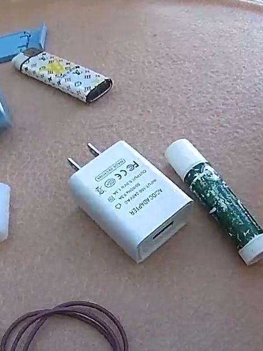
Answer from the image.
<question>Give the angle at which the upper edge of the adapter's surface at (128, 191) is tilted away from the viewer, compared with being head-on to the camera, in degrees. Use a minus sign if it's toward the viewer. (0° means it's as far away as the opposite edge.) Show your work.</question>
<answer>Normal (right, down, forward): x=-0.06, y=-0.56, z=-0.83
Result: 32</answer>
